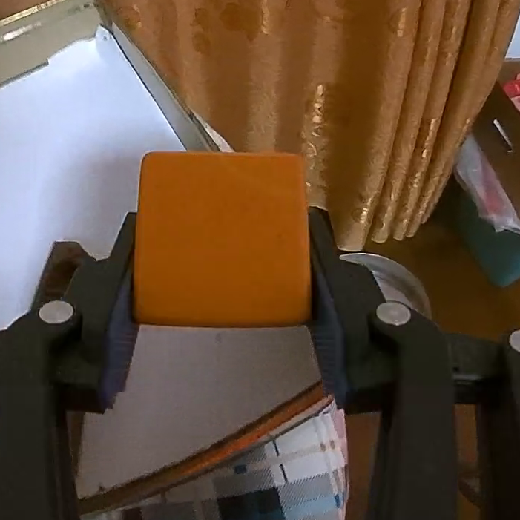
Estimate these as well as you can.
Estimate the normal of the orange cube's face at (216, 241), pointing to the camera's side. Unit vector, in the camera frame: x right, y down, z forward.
(0.03, -0.21, -0.98)

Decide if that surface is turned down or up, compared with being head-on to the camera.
up

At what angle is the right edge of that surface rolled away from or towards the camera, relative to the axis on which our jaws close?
3 degrees towards the camera

